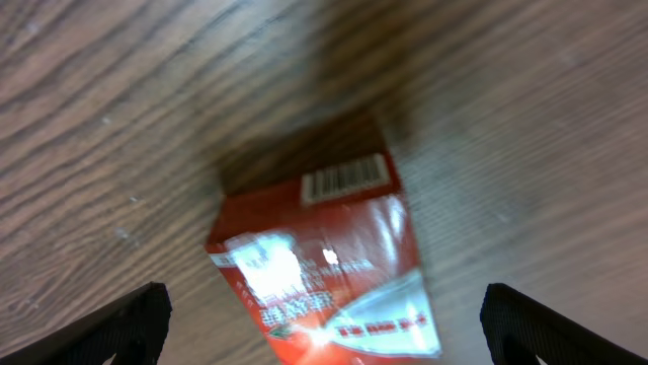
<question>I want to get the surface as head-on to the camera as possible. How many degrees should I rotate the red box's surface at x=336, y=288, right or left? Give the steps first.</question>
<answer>Normal (right, down, forward): [0.01, 0.44, -0.90]
Result: Turn it left by 3 degrees.</answer>
